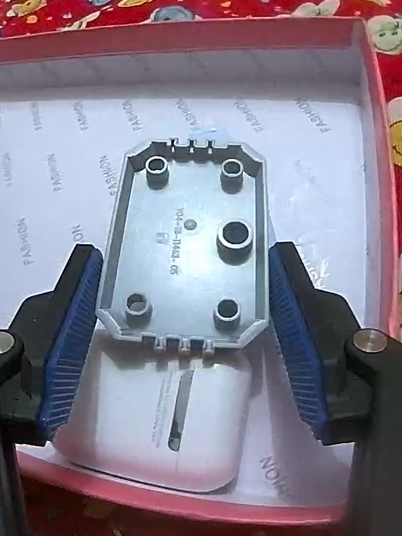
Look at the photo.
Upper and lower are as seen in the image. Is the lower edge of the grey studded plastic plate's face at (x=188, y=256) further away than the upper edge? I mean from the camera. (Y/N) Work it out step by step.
Normal (right, down, forward): [-0.06, -0.39, -0.92]
Result: N

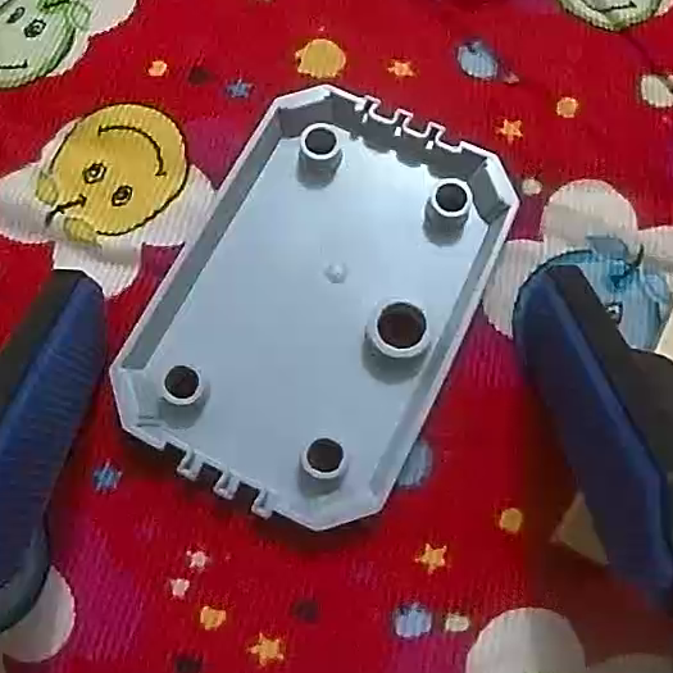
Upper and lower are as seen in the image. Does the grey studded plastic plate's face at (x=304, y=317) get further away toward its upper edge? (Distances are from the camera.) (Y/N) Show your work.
Normal (right, down, forward): [-0.02, -0.24, -0.97]
Result: Y

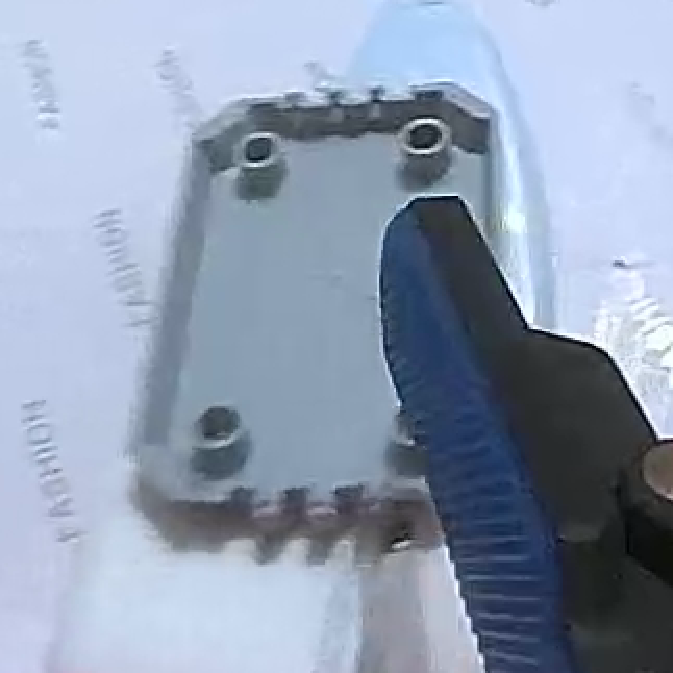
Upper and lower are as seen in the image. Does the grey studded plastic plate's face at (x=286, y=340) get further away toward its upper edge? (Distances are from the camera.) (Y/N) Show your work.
Normal (right, down, forward): [-0.08, -0.55, -0.83]
Result: Y

